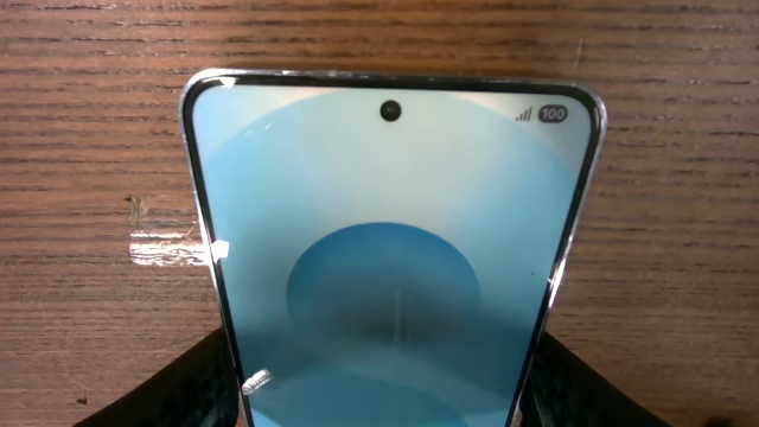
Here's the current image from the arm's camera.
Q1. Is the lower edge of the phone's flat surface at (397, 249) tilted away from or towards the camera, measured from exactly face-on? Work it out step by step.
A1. Normal (right, down, forward): [-0.02, 0.43, -0.90]
Result: Away from the camera.

